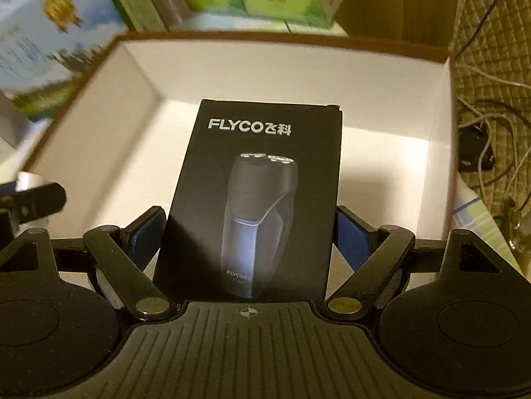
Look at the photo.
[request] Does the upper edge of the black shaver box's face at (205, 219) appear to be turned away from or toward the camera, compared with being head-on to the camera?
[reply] Away
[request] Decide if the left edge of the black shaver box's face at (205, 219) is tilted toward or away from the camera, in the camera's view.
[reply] Away
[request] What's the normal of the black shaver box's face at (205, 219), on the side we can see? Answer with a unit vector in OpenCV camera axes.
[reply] (-0.13, -0.28, -0.95)
